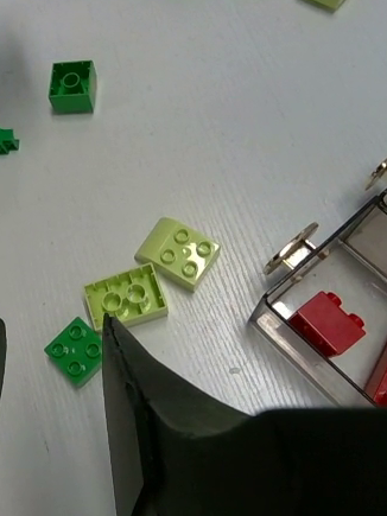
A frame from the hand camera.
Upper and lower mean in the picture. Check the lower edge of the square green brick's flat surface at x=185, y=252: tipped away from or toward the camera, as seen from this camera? Toward.
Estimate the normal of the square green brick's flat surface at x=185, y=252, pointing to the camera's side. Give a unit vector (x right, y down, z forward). [0.01, -0.31, -0.95]
